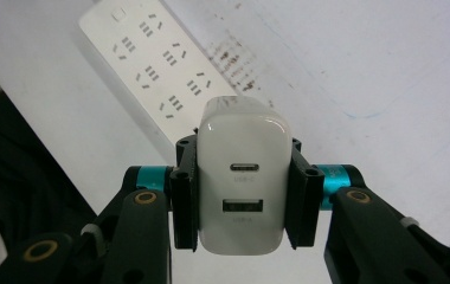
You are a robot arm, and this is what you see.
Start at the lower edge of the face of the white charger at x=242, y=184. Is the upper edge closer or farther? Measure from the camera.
Closer
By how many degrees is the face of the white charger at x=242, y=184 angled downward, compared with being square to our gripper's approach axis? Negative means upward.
-3
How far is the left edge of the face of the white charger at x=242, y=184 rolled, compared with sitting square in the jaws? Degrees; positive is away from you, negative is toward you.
0
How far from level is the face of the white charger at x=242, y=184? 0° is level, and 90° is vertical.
17°
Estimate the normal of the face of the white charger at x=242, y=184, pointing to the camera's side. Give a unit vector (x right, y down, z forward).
x=0.06, y=0.26, z=-0.96
